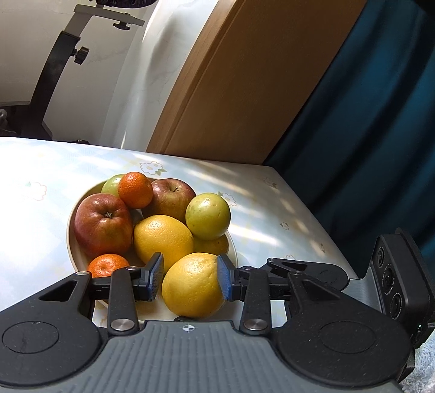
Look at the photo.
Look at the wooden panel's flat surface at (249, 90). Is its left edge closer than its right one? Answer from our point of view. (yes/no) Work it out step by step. Normal (right, down, forward): (0.44, 0.73, -0.53)
Result: yes
